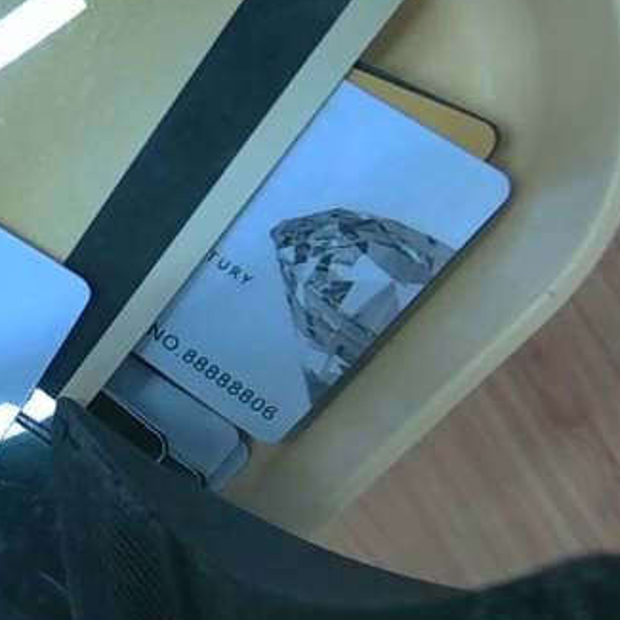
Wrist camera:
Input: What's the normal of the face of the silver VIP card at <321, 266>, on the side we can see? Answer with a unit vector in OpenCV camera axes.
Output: [-0.02, 0.27, -0.96]
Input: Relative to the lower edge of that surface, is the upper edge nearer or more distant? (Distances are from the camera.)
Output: Nearer.
